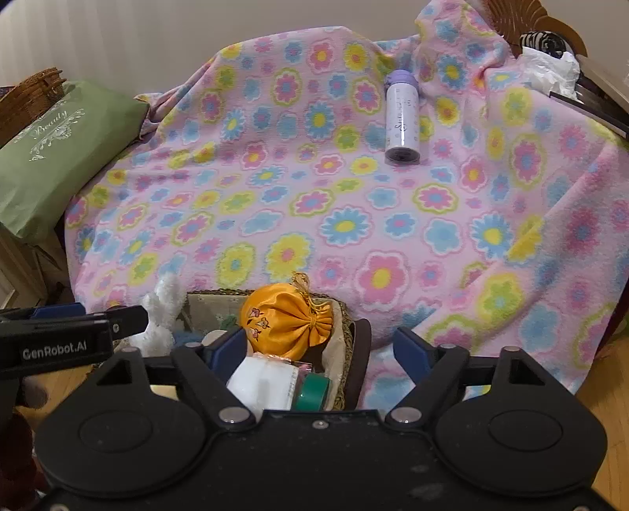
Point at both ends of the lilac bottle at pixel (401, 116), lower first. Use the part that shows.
(400, 164) and (401, 69)
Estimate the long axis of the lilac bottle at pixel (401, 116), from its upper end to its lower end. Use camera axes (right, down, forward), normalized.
x=-0.11, y=0.99, z=-0.09
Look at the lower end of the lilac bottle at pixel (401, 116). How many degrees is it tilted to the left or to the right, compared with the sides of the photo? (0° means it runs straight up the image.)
0 deg
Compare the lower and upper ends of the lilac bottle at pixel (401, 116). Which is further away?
the upper end
